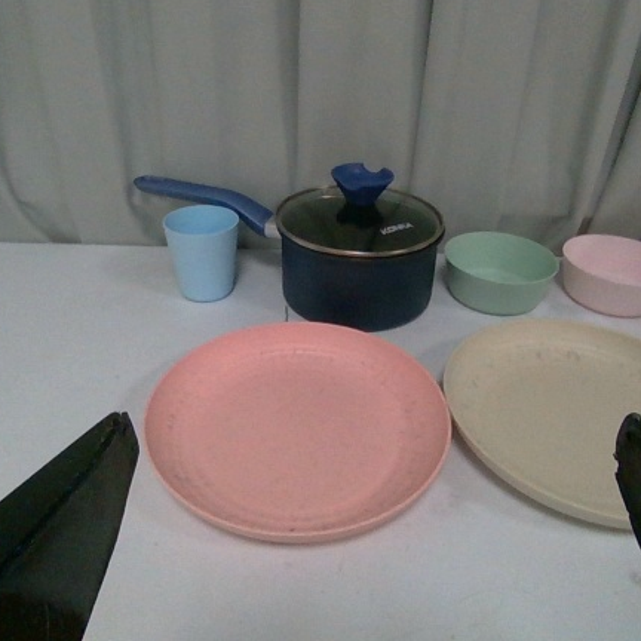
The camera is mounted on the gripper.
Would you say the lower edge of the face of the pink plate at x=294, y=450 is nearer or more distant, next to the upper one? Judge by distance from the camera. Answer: Nearer
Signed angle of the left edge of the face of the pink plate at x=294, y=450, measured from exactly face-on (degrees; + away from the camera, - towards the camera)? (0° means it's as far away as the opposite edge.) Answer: 0
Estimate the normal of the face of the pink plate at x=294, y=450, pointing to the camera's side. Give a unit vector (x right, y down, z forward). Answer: x=0.02, y=-0.84, z=-0.53
